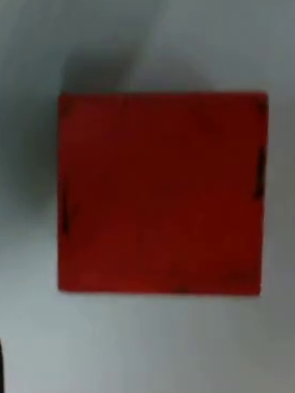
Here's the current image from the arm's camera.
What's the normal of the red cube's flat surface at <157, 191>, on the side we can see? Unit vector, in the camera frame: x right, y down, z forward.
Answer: x=0.12, y=0.12, z=-0.99
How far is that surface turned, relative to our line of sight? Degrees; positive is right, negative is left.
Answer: 8
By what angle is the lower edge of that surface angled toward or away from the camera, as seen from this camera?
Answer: 6° away from the camera
